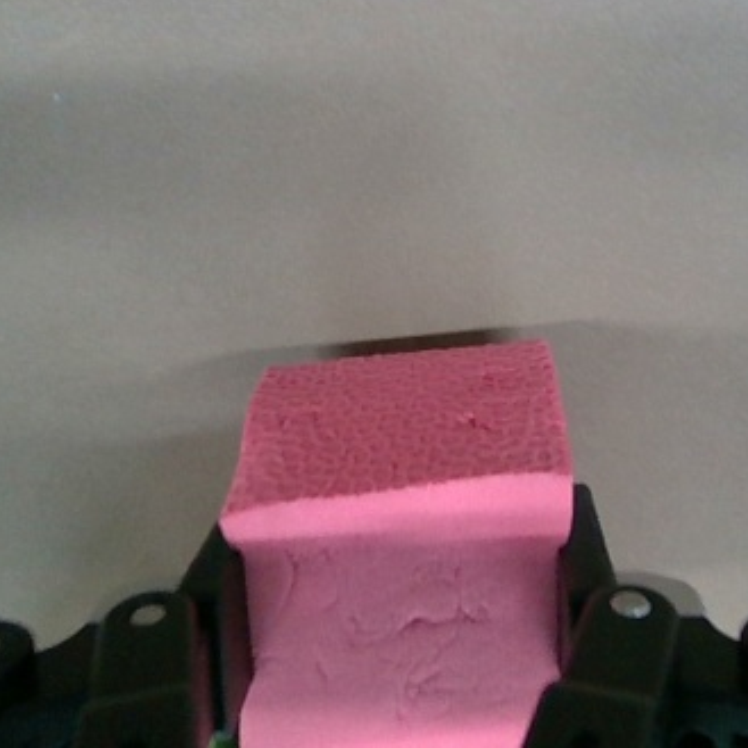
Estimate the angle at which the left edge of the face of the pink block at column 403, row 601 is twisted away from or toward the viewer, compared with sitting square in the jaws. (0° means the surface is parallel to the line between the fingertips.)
Away from the viewer by 1 degree.
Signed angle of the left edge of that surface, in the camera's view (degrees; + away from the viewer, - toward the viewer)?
5
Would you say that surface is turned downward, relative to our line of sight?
Yes.
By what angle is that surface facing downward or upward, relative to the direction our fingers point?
Upward by 2 degrees.
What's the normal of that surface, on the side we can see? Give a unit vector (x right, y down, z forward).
x=-0.11, y=0.27, z=-0.96
